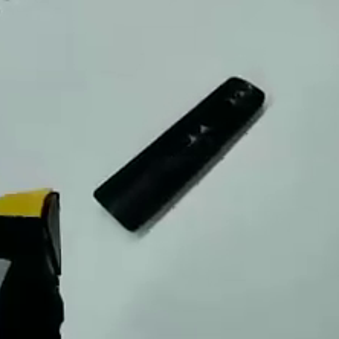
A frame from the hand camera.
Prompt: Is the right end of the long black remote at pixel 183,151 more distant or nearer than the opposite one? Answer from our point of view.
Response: More distant

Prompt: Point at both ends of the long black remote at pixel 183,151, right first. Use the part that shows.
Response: 253,83 and 112,217

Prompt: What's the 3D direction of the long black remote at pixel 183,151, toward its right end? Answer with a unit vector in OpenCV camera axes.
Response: x=0.68, y=-0.66, z=0.31

